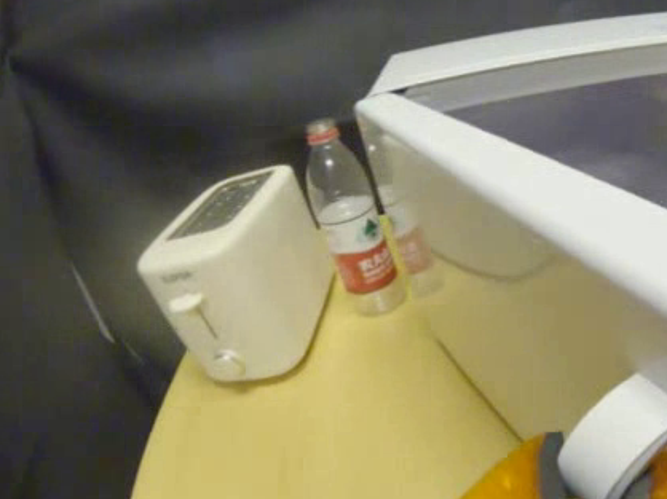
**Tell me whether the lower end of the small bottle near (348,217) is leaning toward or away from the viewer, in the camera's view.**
away from the viewer

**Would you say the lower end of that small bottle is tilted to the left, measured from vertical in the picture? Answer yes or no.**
no

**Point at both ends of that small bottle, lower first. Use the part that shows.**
(384,313) and (319,120)

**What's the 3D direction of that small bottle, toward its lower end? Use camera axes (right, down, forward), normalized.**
x=0.31, y=0.91, z=0.26

